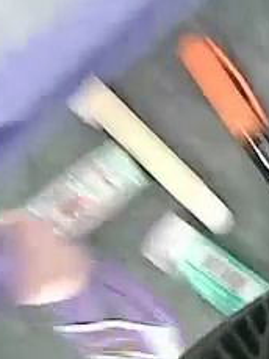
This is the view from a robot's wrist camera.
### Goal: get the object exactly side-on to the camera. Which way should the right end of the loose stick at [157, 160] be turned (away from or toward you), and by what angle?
Turn it away from me by 9 deg

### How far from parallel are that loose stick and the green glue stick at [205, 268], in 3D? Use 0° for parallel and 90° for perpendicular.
12 deg

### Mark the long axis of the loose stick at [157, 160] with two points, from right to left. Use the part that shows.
[229, 229] and [80, 86]

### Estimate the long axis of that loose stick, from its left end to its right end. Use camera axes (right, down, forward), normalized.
[0.70, 0.70, -0.15]

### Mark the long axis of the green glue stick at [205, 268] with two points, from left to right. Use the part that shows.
[149, 230] and [259, 305]

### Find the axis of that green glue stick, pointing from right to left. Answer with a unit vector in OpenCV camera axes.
[-0.78, -0.56, 0.28]

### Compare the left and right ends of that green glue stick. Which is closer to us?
Right

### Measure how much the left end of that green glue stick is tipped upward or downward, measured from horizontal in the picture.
Up by 34 deg

